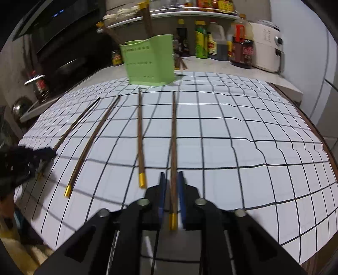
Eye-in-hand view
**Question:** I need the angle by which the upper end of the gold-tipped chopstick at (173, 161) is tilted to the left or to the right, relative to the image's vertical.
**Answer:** 0°.

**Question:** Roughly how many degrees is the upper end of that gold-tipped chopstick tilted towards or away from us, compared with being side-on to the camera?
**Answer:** Away by 50°.

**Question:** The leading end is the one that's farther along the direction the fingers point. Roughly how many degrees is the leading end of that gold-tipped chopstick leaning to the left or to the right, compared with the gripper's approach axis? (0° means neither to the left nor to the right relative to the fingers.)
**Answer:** Right by 1°.

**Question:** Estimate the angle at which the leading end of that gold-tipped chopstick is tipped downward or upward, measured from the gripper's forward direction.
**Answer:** Up by 32°.

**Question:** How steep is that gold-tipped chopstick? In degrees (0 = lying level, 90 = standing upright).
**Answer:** 0°.

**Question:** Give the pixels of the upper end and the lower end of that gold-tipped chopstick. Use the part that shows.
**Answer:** (174, 91) and (173, 230)

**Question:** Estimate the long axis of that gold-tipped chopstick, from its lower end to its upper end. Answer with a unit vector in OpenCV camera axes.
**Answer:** (0.03, -0.69, 0.72)

